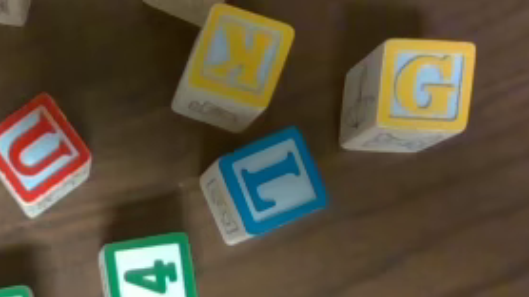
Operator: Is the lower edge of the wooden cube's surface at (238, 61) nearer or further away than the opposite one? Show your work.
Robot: Normal (right, down, forward): x=0.29, y=-0.23, z=-0.93
Result: Nearer.
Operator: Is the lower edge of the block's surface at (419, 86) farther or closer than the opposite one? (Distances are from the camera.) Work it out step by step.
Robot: Normal (right, down, forward): x=0.33, y=-0.27, z=-0.90
Result: Closer.
